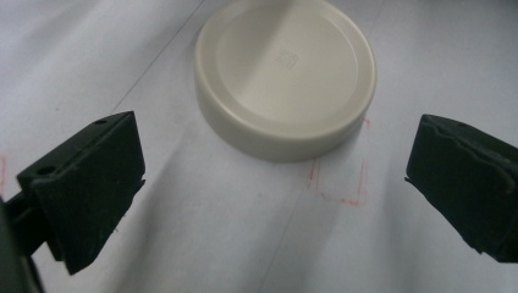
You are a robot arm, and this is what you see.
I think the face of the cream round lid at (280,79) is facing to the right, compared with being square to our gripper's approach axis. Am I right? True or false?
True.
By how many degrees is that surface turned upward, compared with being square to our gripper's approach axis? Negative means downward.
38
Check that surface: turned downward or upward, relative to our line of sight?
Up.
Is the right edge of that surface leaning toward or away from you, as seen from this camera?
Away.
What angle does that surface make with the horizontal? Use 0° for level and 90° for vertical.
0°.
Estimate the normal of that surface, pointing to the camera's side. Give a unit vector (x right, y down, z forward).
[0.12, -0.35, -0.93]
